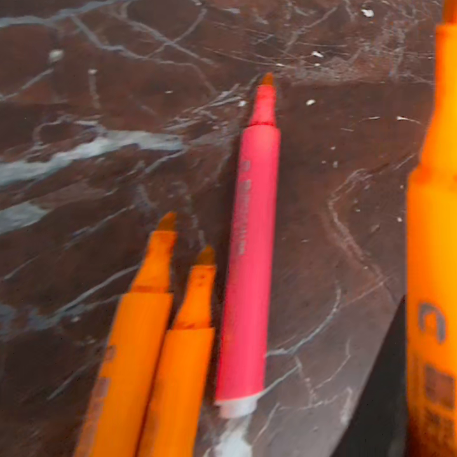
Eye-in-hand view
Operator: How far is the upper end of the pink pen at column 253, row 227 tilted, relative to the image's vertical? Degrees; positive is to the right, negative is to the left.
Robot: 5
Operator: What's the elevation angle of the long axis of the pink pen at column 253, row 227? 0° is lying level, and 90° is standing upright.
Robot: 0°
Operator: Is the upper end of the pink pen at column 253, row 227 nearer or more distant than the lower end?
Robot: More distant
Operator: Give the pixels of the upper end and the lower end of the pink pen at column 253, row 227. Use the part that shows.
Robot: column 266, row 73 and column 237, row 417
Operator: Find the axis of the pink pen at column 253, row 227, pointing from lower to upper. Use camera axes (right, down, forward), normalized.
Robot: (0.03, -0.99, 0.14)
